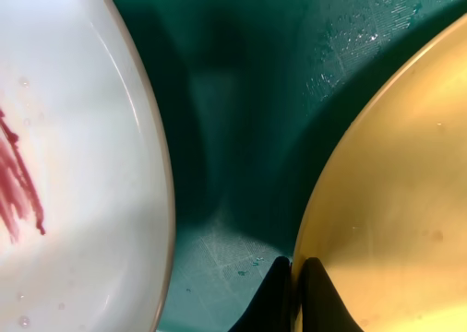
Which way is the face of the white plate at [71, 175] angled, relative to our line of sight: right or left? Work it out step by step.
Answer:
Normal (right, down, forward): [-0.11, 0.24, -0.97]
Result: left
